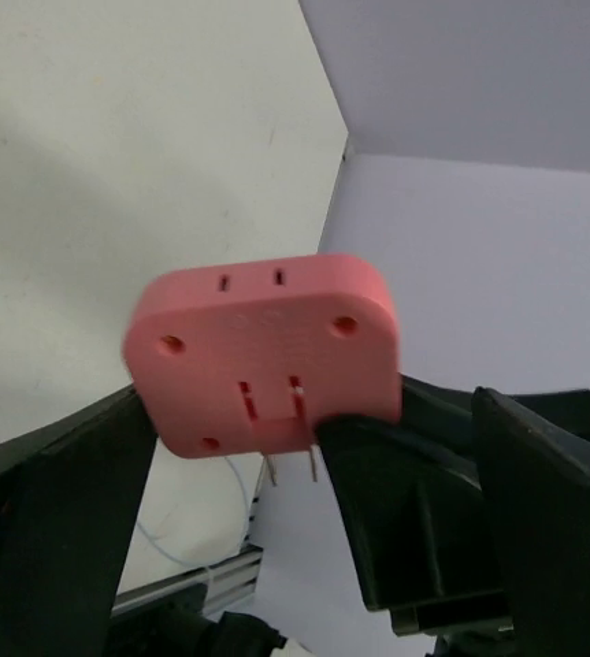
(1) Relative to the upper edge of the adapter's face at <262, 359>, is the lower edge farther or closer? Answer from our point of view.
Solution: Farther
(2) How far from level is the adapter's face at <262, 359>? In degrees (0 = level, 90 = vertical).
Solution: 65 degrees
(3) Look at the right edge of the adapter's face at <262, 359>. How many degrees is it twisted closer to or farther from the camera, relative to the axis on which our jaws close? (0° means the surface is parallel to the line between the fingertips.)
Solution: Farther from the camera by 6 degrees
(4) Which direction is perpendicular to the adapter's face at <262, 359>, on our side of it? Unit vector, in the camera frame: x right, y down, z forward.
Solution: [0.03, 0.64, -0.77]
